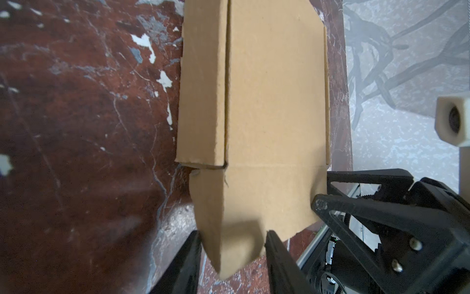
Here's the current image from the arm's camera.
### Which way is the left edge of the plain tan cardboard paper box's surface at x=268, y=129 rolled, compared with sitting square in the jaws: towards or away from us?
towards

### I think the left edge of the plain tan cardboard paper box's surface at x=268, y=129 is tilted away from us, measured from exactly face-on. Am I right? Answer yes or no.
no

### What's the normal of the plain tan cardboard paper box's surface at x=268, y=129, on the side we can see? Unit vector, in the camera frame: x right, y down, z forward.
[0.68, -0.04, -0.73]

